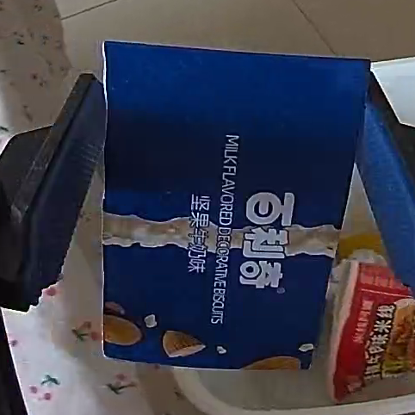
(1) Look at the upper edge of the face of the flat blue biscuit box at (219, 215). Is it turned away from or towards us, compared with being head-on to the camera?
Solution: towards
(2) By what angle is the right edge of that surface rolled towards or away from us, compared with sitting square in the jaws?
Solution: 0 degrees
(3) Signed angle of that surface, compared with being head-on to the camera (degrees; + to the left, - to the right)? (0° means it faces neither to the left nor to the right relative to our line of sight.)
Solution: 0
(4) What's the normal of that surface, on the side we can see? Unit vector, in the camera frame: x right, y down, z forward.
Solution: (-0.03, 0.49, -0.87)
